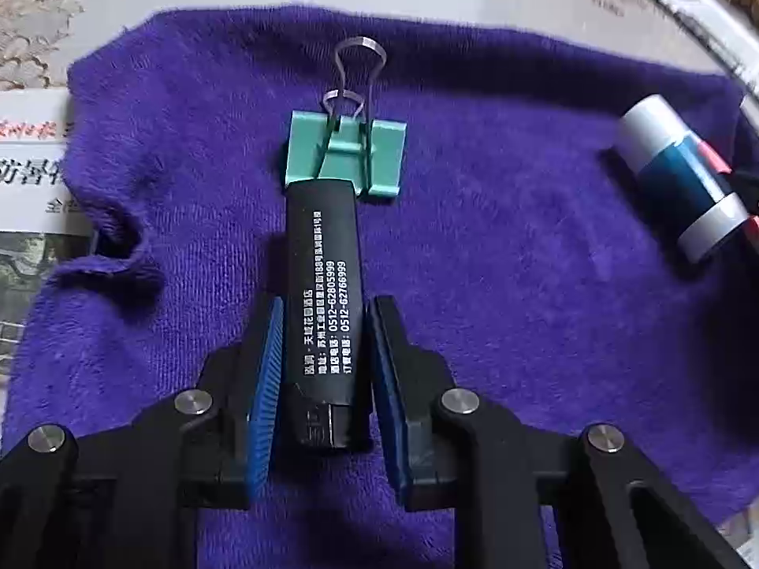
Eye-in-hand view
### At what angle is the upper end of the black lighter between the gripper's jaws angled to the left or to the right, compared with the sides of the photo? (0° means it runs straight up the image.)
left by 3 degrees

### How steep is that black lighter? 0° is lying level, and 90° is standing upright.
4 degrees

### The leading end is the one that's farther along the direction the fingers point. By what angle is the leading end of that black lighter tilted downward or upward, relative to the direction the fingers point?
up by 40 degrees

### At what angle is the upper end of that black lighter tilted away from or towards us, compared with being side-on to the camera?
away by 21 degrees

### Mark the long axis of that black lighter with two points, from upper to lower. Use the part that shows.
(318, 179) and (330, 449)

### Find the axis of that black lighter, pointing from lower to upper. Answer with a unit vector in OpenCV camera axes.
[-0.10, -0.92, 0.38]

